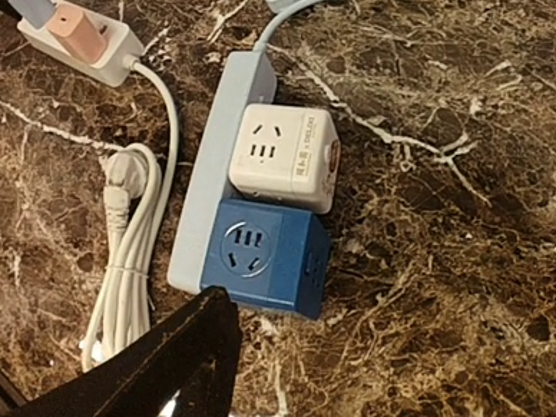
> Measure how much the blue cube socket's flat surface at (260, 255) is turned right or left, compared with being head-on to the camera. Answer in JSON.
{"direction": "left", "degrees": 20}
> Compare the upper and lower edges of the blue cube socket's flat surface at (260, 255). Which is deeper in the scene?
upper
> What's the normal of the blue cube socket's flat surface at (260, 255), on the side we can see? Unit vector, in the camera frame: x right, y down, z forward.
(-0.29, -0.33, -0.90)
